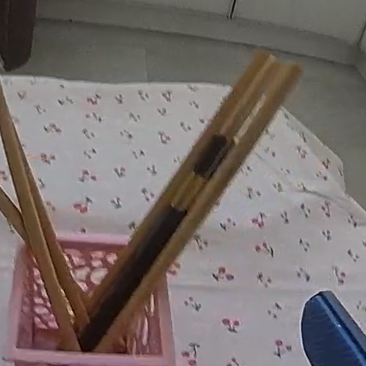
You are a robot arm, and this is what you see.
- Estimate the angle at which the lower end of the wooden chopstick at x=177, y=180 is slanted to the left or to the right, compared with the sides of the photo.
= left by 34 deg
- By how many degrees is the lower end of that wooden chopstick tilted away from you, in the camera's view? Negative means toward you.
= 7
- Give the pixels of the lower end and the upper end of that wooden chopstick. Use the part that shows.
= x=87, y=308 and x=264, y=50
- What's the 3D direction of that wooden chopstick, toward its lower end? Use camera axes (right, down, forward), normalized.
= (-0.56, 0.82, 0.11)
